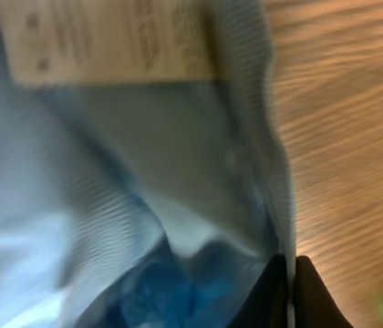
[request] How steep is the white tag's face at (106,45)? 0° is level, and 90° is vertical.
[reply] 1°
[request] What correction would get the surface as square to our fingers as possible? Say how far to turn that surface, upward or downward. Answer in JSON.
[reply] {"turn": "up", "degrees": 4}
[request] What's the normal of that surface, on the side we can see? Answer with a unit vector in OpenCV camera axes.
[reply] [-0.01, 0.46, -0.89]
